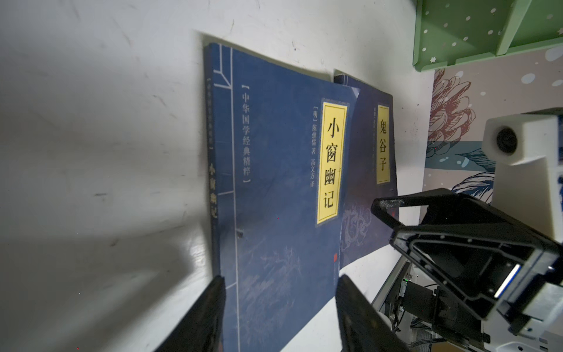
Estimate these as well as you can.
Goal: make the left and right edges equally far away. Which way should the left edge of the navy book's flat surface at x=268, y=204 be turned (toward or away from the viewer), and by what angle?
Turn it away from the viewer by 42 deg.

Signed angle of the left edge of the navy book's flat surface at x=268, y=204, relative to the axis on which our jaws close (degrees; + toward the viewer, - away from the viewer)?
44

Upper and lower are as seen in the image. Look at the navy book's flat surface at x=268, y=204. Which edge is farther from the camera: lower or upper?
Lower.

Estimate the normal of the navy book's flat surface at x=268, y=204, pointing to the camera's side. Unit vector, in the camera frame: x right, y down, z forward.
[0.70, 0.13, -0.70]

